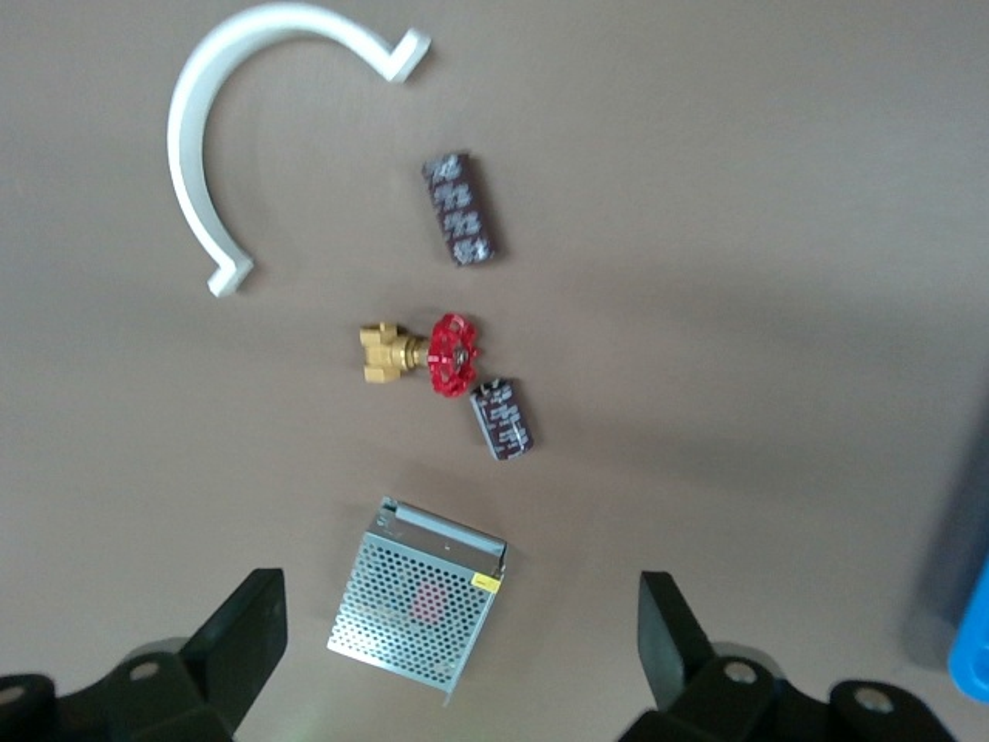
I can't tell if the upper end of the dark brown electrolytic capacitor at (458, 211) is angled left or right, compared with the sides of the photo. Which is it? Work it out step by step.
Ends: upper (443, 155); lower (472, 264)
Result: left
